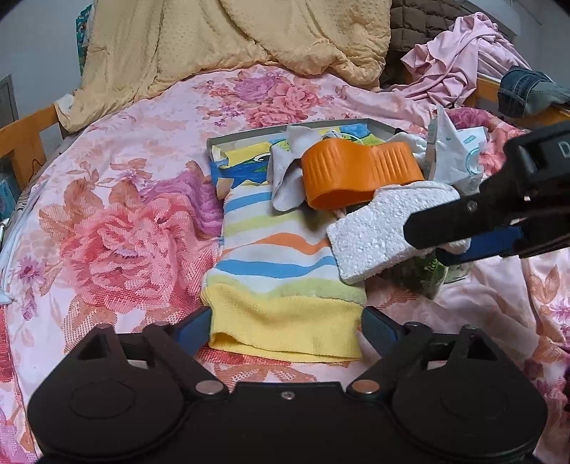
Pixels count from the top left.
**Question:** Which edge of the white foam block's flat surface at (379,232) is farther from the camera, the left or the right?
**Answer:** The left edge.

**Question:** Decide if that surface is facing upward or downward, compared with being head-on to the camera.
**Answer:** Up.

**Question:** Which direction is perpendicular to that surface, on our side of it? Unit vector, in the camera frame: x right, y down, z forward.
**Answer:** x=-0.50, y=-0.46, z=-0.73

